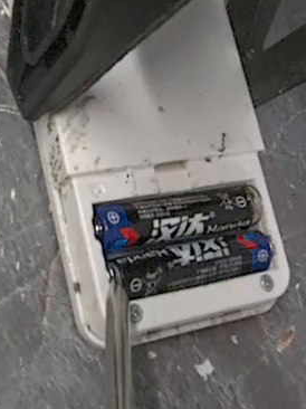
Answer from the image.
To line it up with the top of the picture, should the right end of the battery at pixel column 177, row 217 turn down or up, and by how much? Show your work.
Ends: right column 260, row 203; left column 95, row 231
Result: Turn it 10° down
